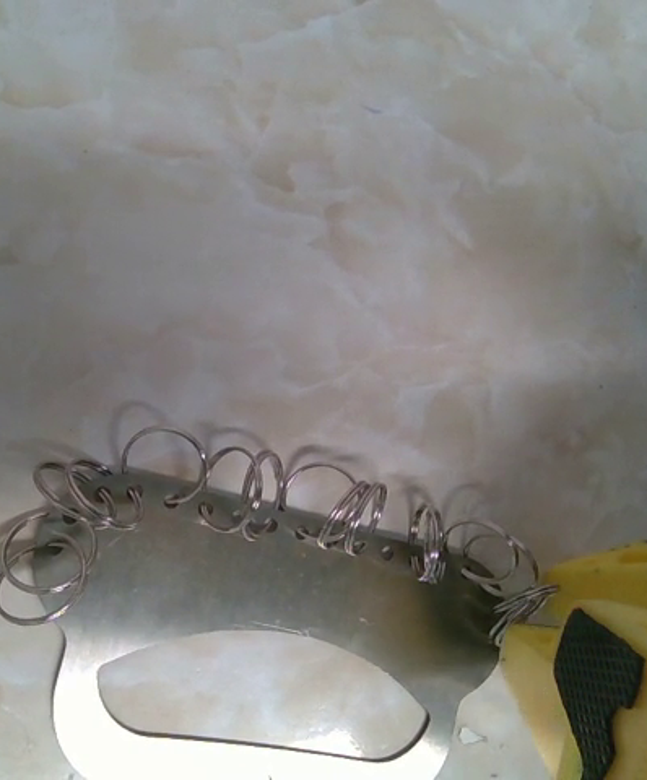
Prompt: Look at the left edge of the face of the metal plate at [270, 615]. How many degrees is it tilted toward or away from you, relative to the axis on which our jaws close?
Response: Toward me by 21°

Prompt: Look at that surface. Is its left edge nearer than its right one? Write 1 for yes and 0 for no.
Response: 1

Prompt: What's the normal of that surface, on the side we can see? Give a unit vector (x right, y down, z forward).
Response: [0.47, -0.11, -0.87]

